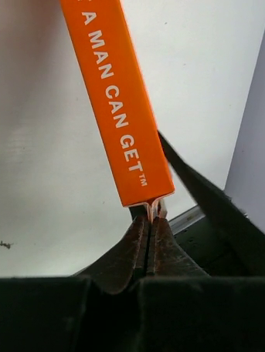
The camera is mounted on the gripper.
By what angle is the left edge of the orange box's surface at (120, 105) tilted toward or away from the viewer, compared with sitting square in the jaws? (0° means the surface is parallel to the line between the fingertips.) away by 2°
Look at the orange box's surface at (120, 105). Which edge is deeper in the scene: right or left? left
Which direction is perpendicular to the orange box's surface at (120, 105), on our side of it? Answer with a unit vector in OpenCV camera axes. x=-0.14, y=0.05, z=-0.99
